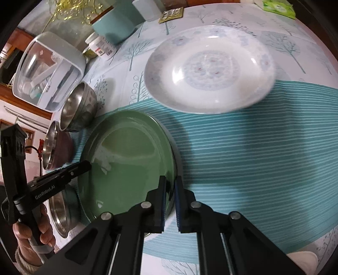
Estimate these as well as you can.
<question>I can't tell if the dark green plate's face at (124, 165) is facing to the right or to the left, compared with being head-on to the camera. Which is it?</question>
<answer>Left.</answer>
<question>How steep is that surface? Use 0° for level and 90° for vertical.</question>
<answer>2 deg.</answer>
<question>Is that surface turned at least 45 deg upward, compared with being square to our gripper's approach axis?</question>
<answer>No.</answer>
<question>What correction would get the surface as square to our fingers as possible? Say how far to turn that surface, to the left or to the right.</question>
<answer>Turn it right by 25 deg.</answer>
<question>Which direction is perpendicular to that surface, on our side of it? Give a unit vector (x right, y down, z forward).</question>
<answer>(-0.39, -0.22, -0.89)</answer>
